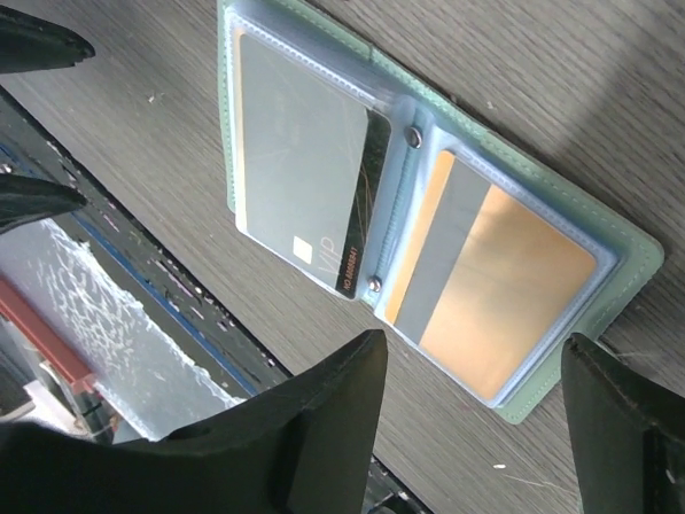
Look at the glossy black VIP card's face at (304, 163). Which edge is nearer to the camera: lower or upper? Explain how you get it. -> Normal (right, down, forward): (-0.62, 0.55, -0.56)
Result: upper
